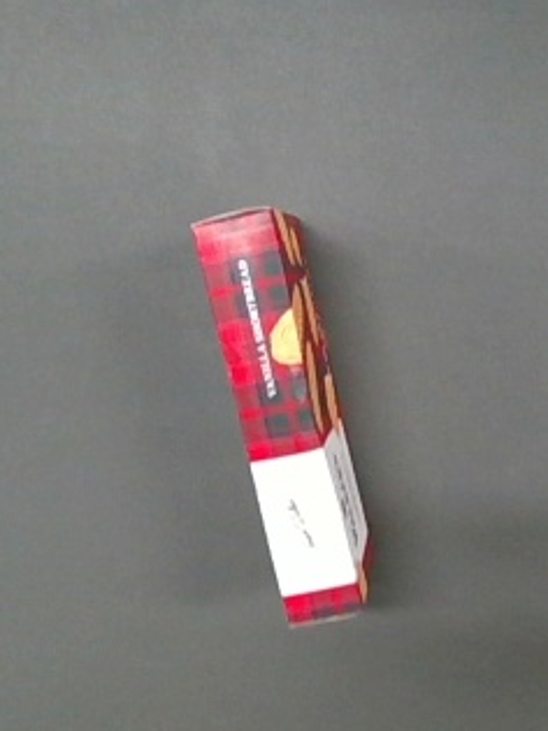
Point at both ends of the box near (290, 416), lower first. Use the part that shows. (338, 616) and (241, 211)
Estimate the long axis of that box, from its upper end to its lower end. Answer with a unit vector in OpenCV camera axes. x=0.23, y=0.97, z=0.05
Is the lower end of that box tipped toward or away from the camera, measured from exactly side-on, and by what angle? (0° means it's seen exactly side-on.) away from the camera by 6 deg
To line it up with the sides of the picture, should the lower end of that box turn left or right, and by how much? turn it left by 13 deg
